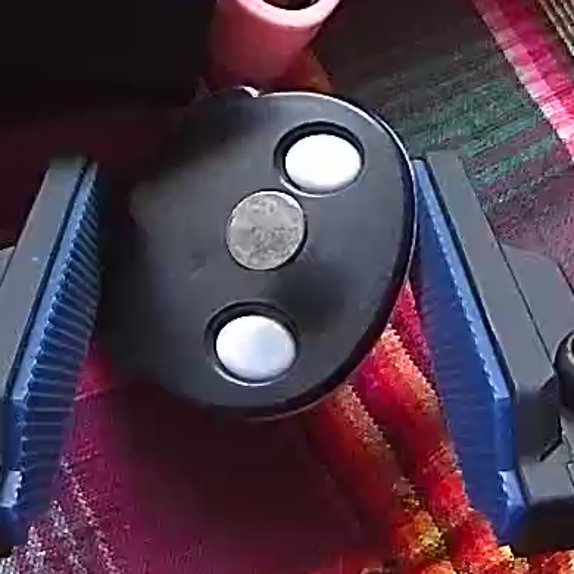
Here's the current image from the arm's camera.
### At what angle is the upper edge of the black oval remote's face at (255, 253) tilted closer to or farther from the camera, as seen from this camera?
7 deg farther from the camera.

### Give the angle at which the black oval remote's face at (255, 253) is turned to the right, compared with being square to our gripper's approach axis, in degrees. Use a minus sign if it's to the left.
-11

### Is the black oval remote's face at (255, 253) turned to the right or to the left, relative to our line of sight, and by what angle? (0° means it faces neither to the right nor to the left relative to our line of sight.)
7 deg to the left.

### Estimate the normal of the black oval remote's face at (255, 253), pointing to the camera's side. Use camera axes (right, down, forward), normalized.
[-0.09, -0.08, -0.99]

